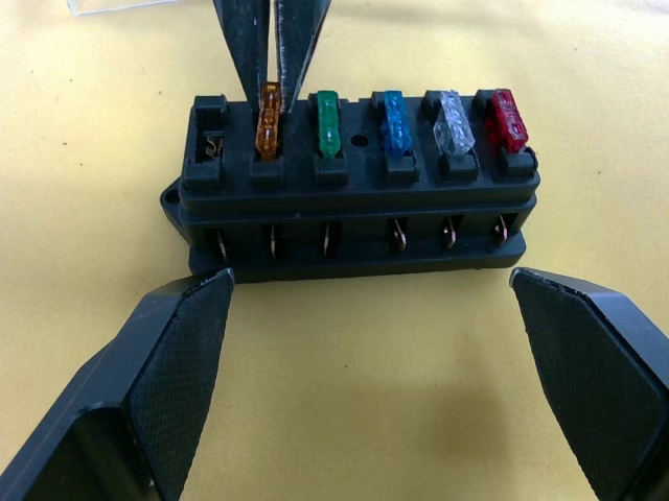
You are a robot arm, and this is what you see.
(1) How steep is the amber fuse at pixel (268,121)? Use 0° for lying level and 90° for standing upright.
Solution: 18 degrees
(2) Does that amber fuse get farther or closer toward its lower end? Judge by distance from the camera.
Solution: closer
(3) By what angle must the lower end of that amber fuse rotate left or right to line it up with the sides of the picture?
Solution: turn it right by 6 degrees
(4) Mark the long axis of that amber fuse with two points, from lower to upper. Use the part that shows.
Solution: (264,160) and (273,81)
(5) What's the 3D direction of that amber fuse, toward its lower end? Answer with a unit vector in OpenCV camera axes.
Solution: x=-0.06, y=0.97, z=-0.23
